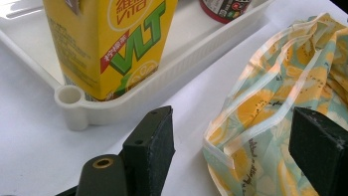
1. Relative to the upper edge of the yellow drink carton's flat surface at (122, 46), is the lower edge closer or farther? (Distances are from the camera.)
Farther
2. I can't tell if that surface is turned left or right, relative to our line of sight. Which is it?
Right
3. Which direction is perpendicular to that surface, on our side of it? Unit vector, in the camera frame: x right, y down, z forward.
[0.75, 0.63, -0.22]
